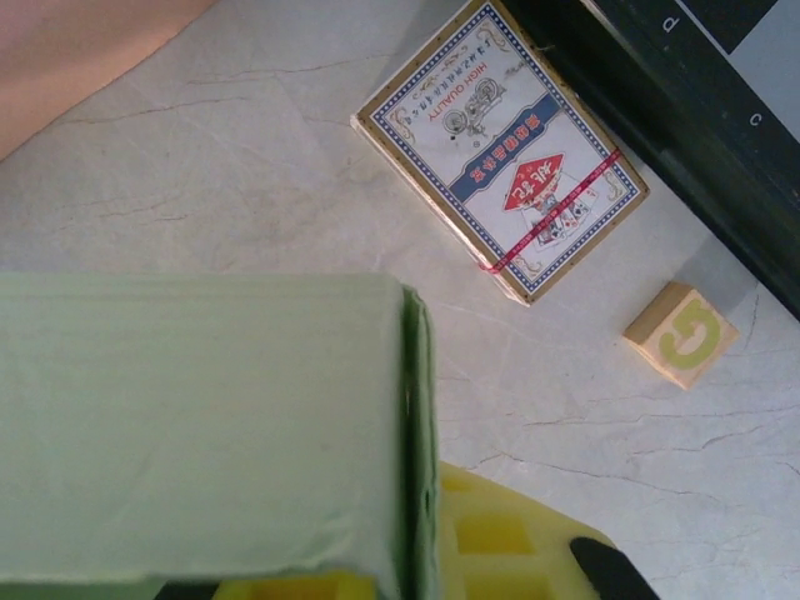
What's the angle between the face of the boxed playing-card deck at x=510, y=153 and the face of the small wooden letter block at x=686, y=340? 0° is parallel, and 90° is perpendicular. 1 deg
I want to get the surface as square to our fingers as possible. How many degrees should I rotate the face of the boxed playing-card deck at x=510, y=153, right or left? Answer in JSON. {"turn": "left", "degrees": 6}
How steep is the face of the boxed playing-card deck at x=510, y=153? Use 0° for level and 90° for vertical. 1 deg
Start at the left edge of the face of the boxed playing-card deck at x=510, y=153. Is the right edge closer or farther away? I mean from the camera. Farther away
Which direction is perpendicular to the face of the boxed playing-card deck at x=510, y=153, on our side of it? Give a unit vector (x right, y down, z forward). [0.10, 0.18, -0.98]
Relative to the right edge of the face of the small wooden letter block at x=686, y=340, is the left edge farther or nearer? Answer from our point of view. Nearer
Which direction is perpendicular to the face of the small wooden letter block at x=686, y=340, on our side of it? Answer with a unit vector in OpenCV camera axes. [0.08, 0.18, -0.98]
